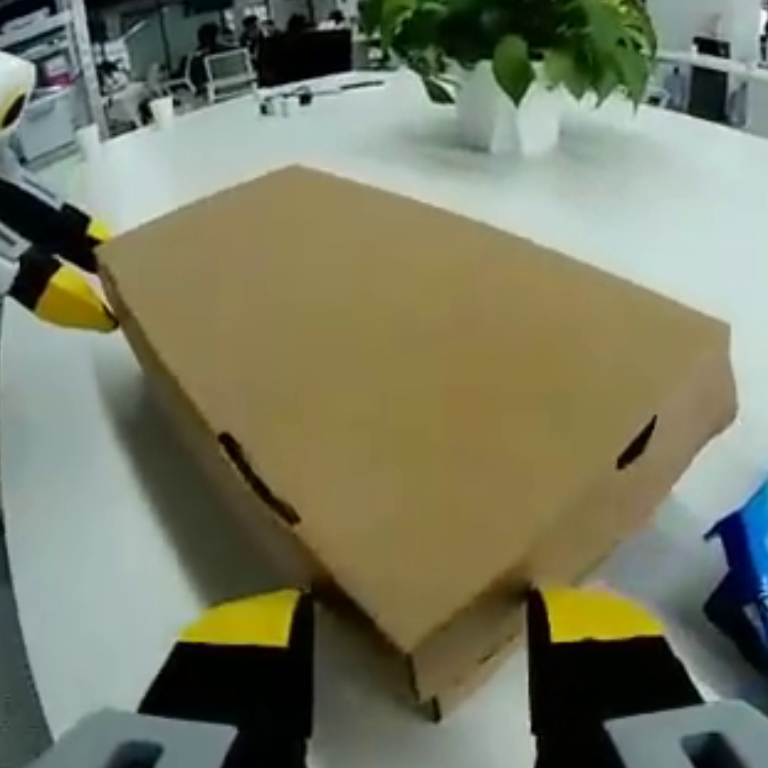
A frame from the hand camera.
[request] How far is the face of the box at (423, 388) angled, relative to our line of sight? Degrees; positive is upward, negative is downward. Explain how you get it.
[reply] Normal (right, down, forward): (-0.13, -0.74, -0.66)
Result: 47
